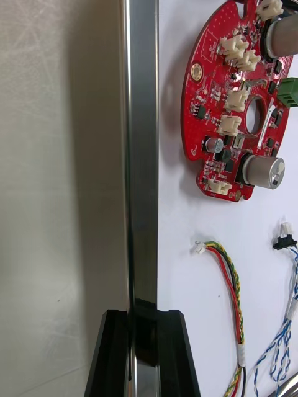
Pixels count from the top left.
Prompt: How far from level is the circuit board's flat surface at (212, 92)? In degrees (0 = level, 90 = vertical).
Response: 3 deg.

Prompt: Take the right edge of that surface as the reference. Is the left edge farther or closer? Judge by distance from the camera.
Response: Closer.

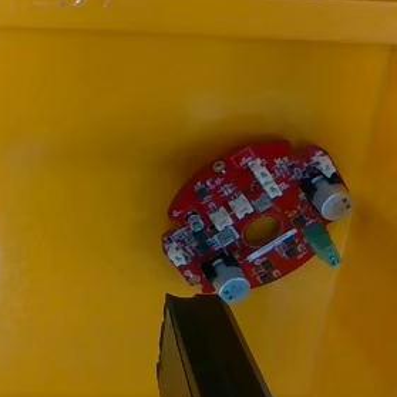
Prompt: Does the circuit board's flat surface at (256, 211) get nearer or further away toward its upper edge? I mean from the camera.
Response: Nearer.

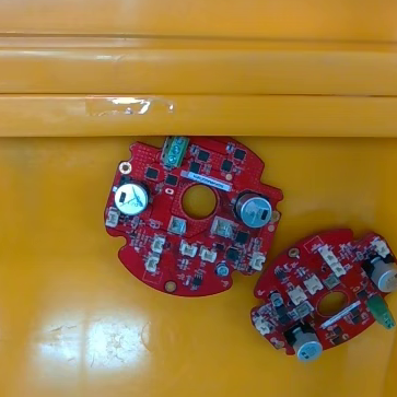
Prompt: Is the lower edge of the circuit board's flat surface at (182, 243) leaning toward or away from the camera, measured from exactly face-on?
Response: Away.

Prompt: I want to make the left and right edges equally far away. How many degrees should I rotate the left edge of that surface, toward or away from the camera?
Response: Turn it 4 deg away from the camera.

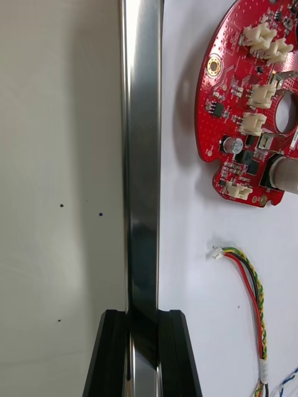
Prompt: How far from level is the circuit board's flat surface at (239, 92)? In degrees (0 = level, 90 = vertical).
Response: 3 deg.

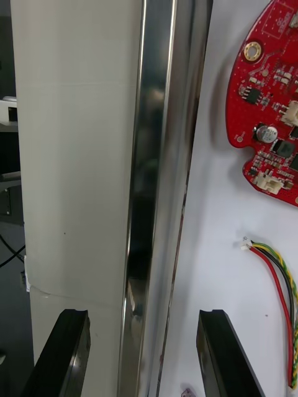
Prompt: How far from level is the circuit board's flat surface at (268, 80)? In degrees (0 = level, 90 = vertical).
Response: 7 deg.

